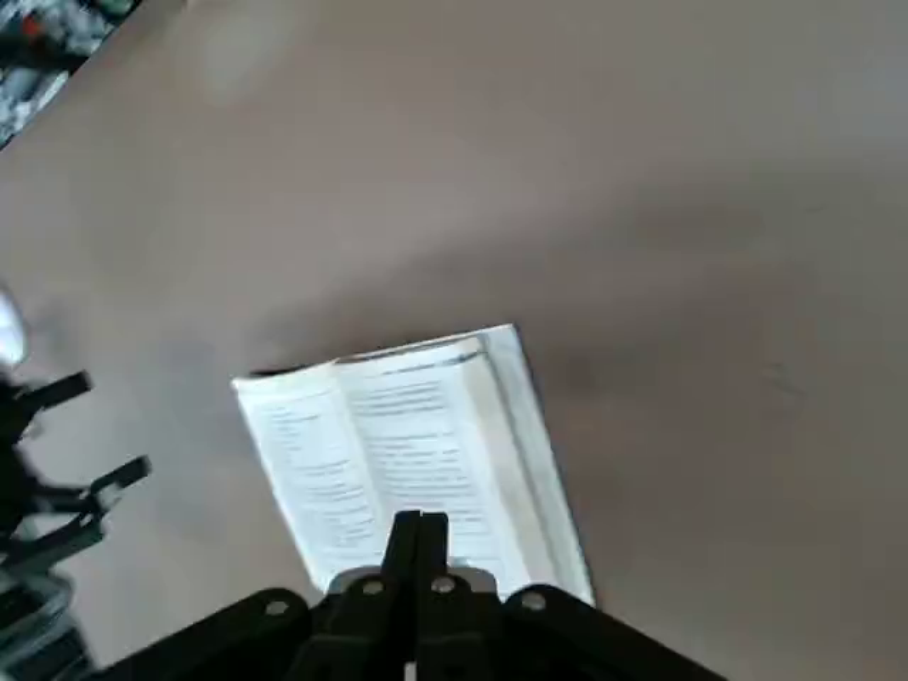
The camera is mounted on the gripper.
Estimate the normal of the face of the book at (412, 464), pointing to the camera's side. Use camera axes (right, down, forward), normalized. [-0.56, 0.29, -0.78]
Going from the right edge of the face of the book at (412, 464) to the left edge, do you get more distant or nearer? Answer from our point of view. More distant.
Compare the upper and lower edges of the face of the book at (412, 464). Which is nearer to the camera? Upper.
